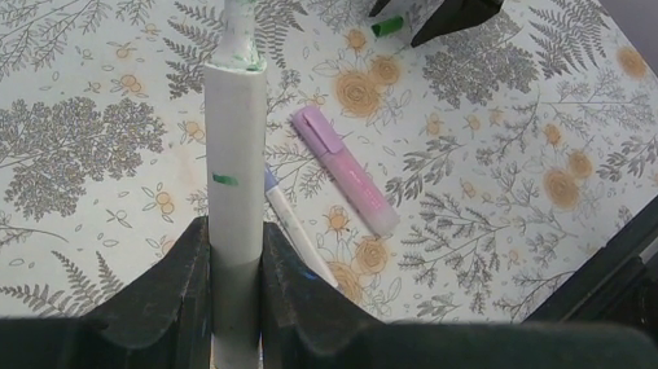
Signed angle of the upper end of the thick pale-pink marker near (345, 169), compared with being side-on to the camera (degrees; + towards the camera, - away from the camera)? 4
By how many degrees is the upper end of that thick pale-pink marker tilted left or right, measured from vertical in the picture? Left by 38 degrees.
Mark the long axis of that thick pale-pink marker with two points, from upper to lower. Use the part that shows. (299, 110) and (392, 231)
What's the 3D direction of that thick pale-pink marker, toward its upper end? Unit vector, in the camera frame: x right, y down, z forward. [-0.60, -0.80, -0.07]
